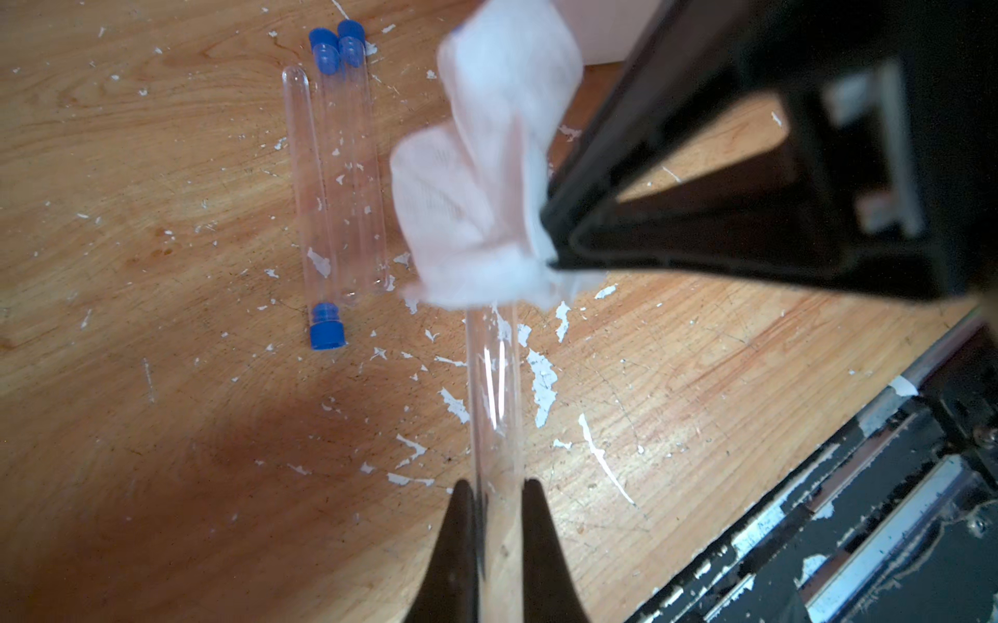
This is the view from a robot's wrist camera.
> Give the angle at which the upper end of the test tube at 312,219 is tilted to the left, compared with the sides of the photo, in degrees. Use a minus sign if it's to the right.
8
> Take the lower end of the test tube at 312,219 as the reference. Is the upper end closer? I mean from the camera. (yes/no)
no
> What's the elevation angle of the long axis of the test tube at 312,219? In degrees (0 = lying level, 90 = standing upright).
1 degree
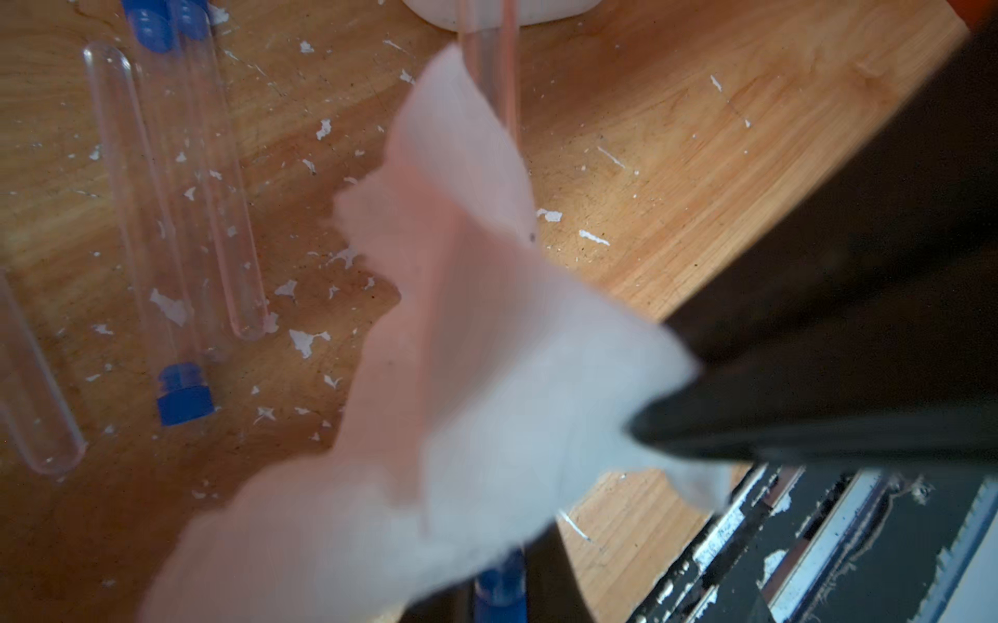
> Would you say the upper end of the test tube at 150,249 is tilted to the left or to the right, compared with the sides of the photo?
to the left
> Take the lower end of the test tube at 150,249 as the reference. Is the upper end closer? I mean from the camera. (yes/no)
no
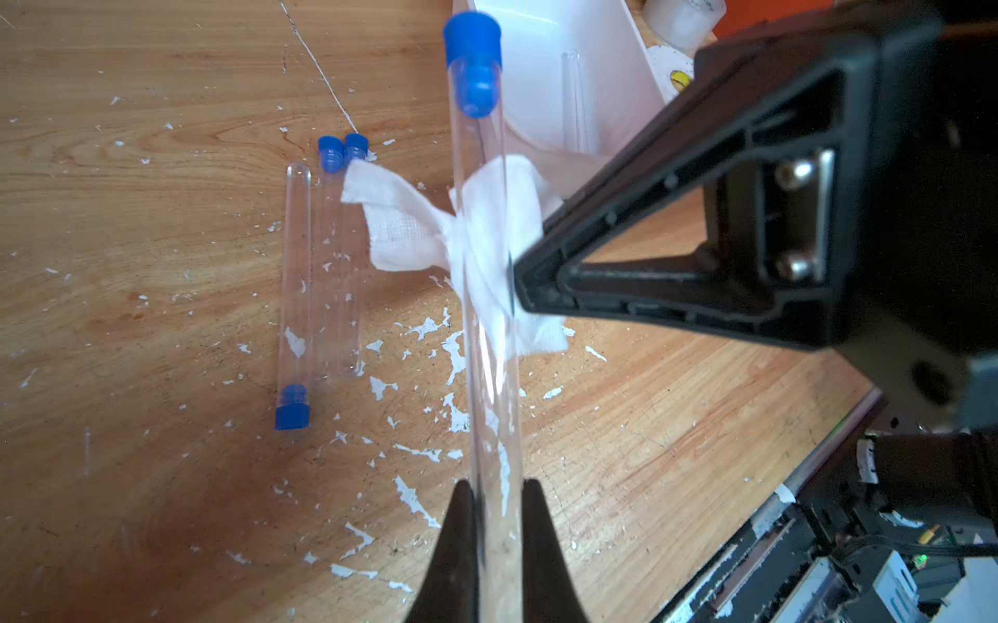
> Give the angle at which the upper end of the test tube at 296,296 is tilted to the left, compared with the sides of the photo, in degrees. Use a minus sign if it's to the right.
-1
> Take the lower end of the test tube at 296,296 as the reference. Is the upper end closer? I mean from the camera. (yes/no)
no
